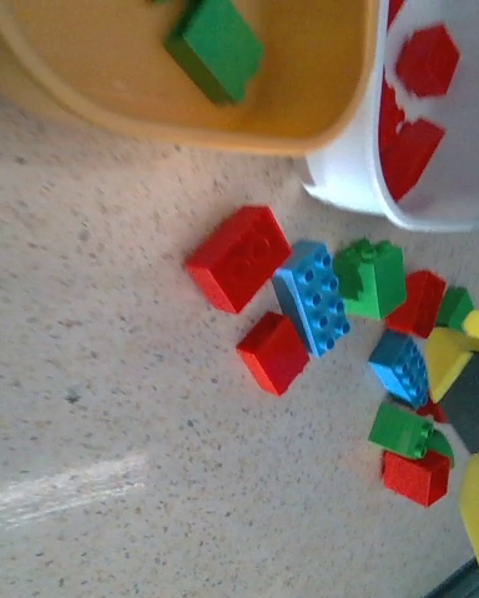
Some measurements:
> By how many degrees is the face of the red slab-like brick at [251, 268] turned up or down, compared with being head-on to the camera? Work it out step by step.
Normal (right, down, forward): [0.62, 0.09, -0.78]
Result: down by 3°
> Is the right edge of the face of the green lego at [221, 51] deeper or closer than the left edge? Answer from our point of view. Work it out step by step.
Normal (right, down, forward): [0.66, 0.21, -0.72]
Result: deeper
